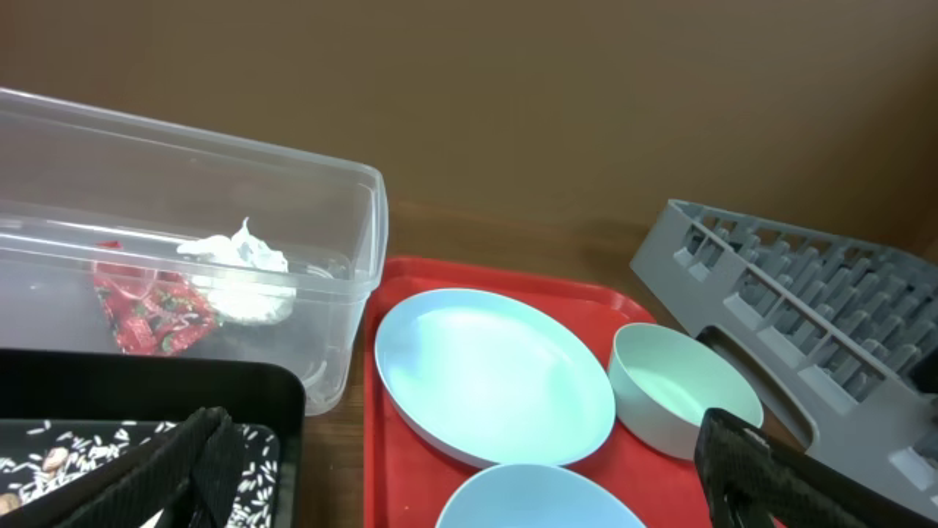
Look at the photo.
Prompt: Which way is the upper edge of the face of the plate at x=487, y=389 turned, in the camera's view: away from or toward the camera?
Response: Away from the camera

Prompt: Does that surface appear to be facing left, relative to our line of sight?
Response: No

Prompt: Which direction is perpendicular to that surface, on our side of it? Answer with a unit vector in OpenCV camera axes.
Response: [0.26, -0.83, -0.49]

